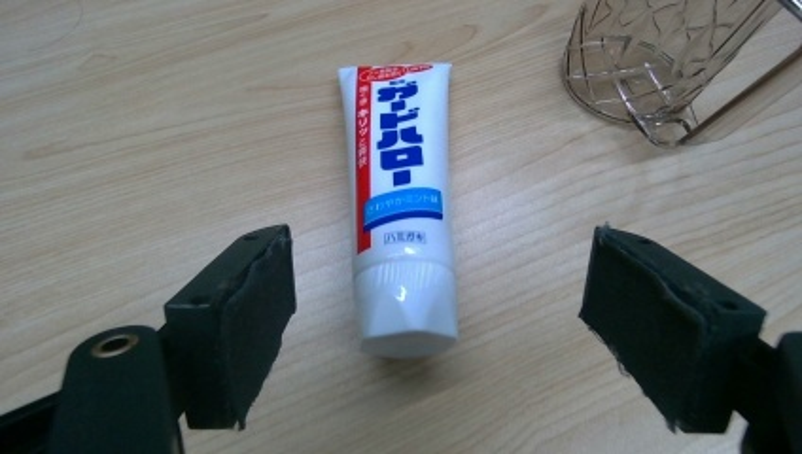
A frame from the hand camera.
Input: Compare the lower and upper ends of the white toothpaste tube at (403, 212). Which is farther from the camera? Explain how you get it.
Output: Ends: upper (389, 65); lower (416, 355)
Axis, lower to upper (right, down, forward): (-0.07, -0.84, 0.54)
Result: Upper
